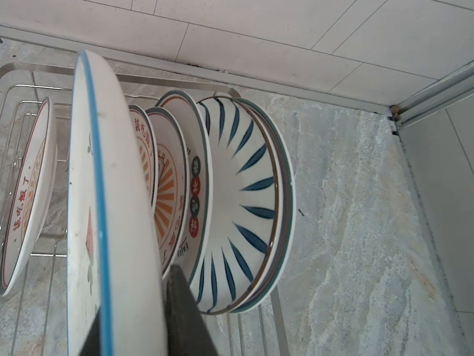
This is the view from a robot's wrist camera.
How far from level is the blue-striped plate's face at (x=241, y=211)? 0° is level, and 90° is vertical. 73°.
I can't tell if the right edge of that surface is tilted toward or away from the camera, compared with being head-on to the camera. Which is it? Toward.
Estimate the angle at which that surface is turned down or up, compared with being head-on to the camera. 7° up.
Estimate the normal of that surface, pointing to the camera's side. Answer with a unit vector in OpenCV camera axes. x=-0.73, y=-0.14, z=-0.67
